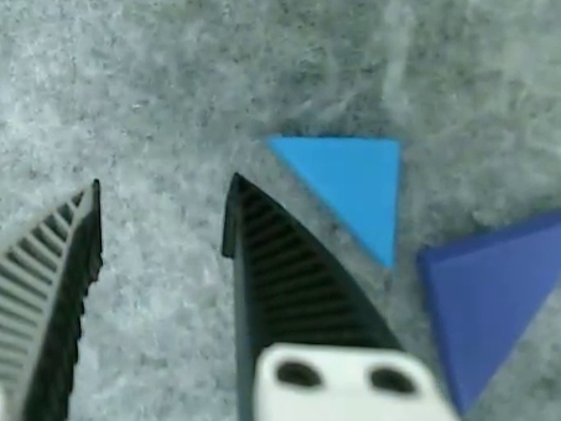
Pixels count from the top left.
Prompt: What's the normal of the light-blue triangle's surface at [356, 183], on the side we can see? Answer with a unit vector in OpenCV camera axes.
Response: x=0.18, y=0.34, z=-0.92

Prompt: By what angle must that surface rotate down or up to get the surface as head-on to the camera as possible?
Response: Turn it up by 18 degrees.

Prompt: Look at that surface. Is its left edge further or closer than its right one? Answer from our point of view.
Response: Closer.

